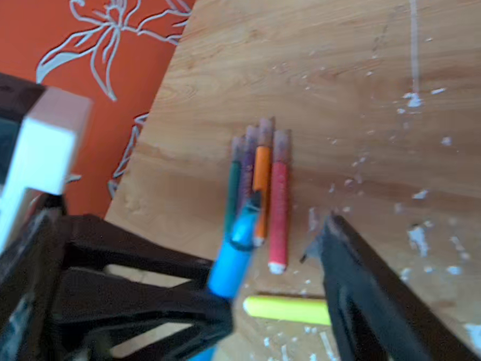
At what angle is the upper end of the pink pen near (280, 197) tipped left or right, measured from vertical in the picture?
2° right
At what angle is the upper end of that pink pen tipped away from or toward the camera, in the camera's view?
22° away from the camera
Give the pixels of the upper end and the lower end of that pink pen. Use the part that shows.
(282, 129) and (277, 274)
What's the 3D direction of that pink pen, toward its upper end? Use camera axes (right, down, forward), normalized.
(0.14, -0.91, 0.39)
